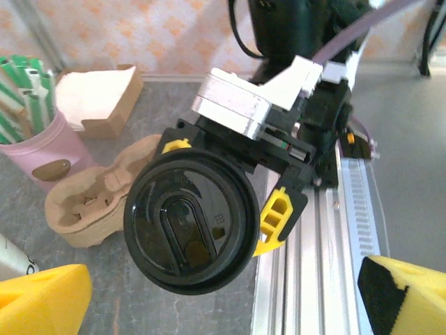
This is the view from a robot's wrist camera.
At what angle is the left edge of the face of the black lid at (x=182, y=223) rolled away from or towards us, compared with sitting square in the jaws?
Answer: away by 10°
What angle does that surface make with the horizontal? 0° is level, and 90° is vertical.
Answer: 40°
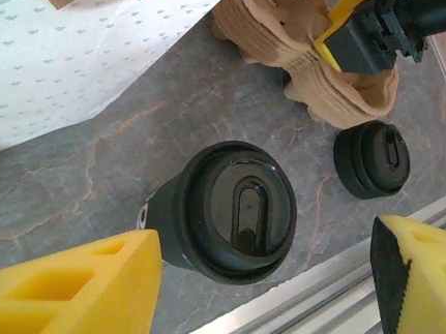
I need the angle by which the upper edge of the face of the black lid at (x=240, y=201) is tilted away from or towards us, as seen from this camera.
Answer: away by 10°
